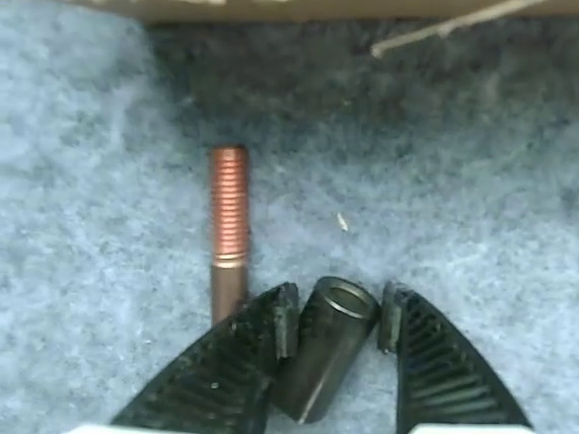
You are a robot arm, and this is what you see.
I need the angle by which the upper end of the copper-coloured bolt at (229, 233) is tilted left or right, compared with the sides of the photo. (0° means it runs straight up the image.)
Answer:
Left by 1°.
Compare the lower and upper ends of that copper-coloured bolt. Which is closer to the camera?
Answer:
The upper end.
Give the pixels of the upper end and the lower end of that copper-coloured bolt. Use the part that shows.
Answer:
(228, 146) and (230, 323)
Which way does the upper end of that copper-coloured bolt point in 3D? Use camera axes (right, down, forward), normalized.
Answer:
[0.01, -0.98, -0.20]
